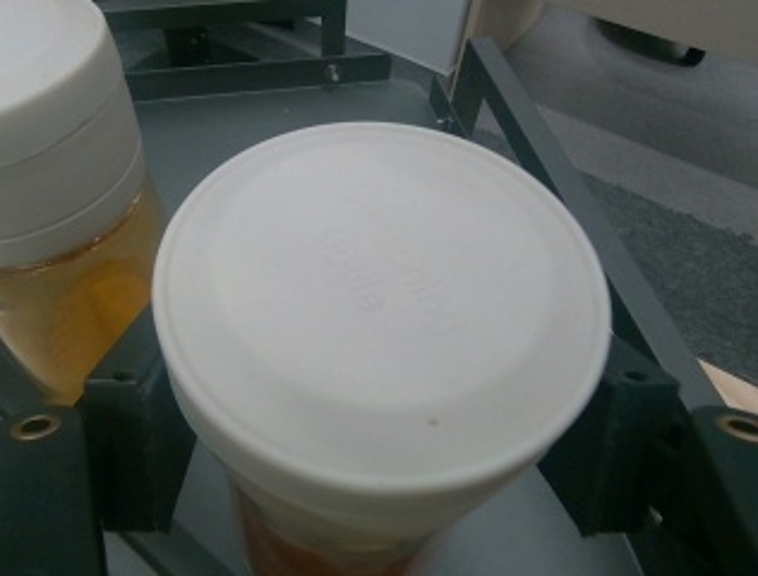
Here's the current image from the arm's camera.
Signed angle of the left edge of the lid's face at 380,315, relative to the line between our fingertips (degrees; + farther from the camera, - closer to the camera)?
0
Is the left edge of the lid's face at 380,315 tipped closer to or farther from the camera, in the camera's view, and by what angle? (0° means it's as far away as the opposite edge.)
8 degrees closer.
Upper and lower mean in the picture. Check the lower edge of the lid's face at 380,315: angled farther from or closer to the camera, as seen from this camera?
Closer.
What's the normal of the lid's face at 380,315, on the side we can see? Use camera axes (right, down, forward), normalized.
[0.11, -0.58, -0.81]
